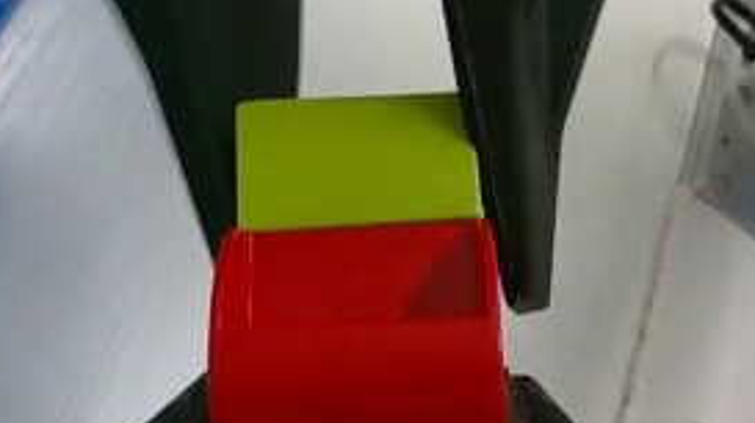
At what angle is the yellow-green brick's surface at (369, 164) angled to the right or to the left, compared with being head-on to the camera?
right by 1 degree
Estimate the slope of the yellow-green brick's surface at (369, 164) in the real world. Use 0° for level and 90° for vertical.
32 degrees
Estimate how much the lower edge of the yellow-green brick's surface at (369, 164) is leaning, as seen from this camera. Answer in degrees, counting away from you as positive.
-33
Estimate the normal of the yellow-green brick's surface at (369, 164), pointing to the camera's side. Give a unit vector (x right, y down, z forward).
[0.02, -0.51, -0.86]
